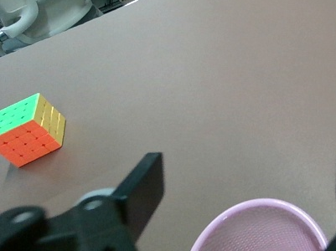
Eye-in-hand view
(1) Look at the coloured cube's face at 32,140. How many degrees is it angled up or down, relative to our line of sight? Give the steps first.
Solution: Normal (right, down, forward): (0.18, 0.65, -0.74)
Result: down by 42°
